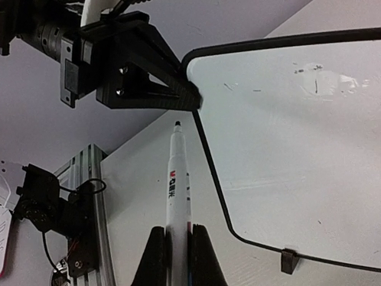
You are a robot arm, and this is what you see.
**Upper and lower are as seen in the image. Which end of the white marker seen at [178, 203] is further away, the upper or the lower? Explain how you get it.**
Ends: upper [178, 121]; lower [179, 285]
Axis, lower to upper (right, down, forward): x=-0.04, y=-0.58, z=0.81
Result: upper

